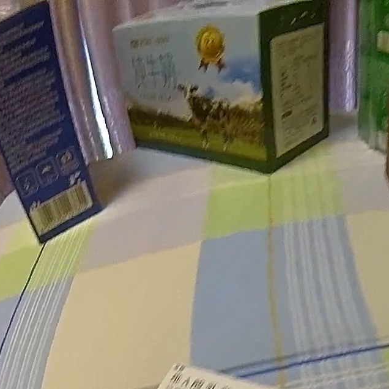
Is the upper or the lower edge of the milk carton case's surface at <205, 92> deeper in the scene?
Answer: The lower edge
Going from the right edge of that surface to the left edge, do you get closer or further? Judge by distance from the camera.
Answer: Further
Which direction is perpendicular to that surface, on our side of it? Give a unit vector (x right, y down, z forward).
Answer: x=-0.69, y=0.49, z=-0.53
